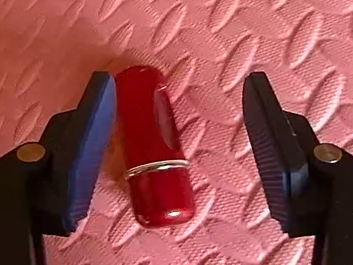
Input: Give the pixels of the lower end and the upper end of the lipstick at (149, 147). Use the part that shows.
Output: (167, 227) and (133, 65)
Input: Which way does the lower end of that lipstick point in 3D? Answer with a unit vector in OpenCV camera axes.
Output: x=0.21, y=0.93, z=-0.29
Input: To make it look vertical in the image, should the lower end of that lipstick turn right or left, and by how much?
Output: turn it left by 12 deg
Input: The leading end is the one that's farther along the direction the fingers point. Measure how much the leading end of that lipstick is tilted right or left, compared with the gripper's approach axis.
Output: left by 15 deg
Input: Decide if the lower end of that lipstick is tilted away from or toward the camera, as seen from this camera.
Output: toward
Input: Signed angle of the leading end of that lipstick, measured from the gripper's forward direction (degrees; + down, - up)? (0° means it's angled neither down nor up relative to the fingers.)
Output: -35
